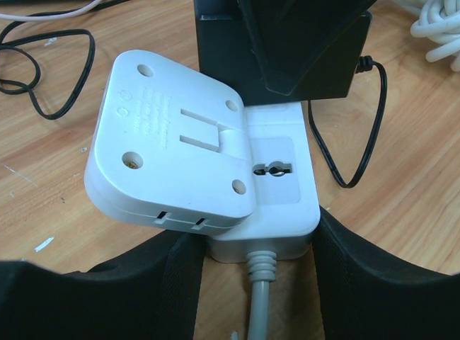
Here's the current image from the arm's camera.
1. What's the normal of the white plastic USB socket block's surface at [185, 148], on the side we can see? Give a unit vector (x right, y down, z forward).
(0.52, -0.50, -0.69)
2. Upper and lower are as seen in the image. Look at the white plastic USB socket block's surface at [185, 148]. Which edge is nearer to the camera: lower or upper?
lower
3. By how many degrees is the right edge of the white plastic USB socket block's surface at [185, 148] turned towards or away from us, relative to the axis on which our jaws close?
away by 36°
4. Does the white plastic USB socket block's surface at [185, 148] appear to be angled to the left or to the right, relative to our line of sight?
right
